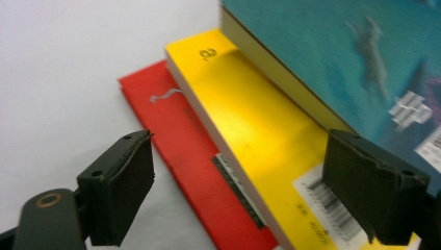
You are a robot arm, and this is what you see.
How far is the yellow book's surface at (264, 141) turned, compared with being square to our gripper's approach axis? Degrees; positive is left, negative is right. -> -7
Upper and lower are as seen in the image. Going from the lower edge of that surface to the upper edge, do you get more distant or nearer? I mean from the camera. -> more distant
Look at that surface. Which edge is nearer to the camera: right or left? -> the left edge
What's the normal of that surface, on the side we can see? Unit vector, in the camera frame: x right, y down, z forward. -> (0.09, -0.41, -0.91)
